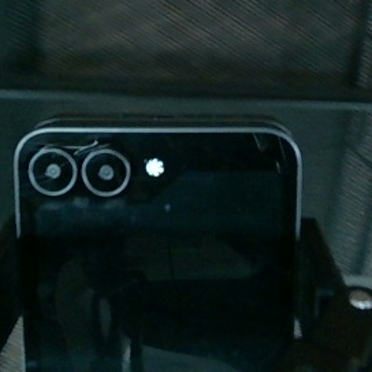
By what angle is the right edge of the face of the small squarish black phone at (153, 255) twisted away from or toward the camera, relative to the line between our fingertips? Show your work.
Normal (right, down, forward): [0.00, 0.36, -0.93]
Line between the fingertips: [1.00, -0.01, -0.02]
Result: away from the camera by 1 degree
